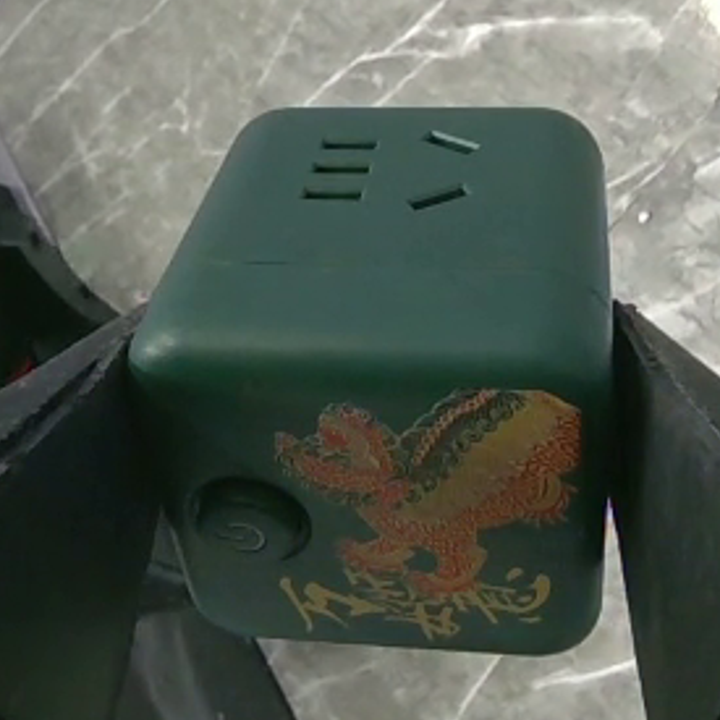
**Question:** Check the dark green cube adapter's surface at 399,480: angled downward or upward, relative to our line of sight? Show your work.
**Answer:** Normal (right, down, forward): [-0.14, 0.65, -0.75]
Result: down

